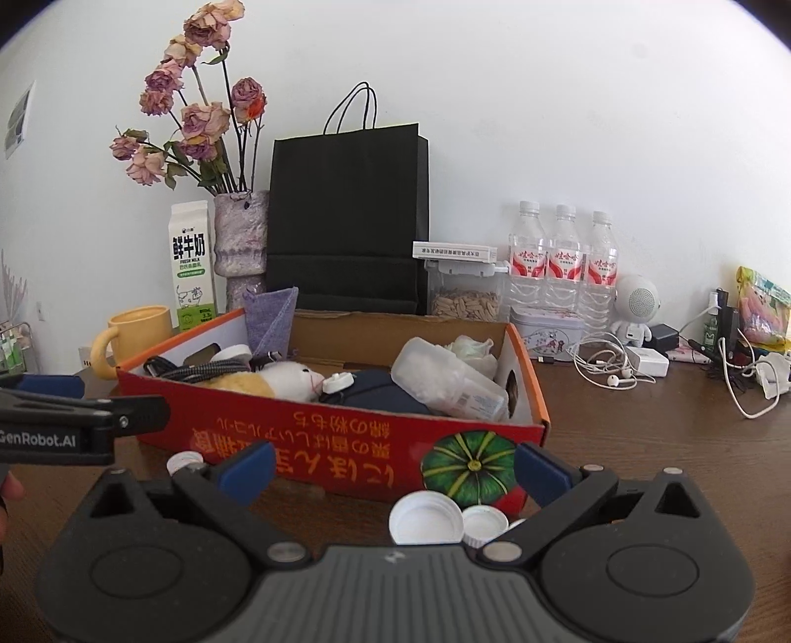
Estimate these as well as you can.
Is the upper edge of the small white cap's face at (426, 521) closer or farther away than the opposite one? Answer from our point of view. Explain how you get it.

Normal (right, down, forward): (0.03, -0.78, -0.63)
Result: Farther away.

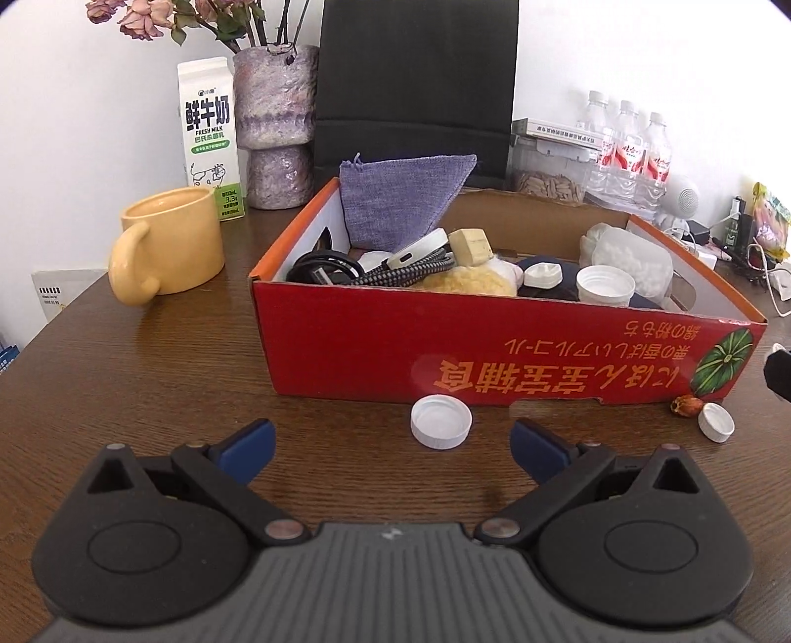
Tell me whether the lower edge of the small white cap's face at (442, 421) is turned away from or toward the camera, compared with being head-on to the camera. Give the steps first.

Normal (right, down, forward): (0.05, -0.83, -0.55)
Result: Toward the camera.

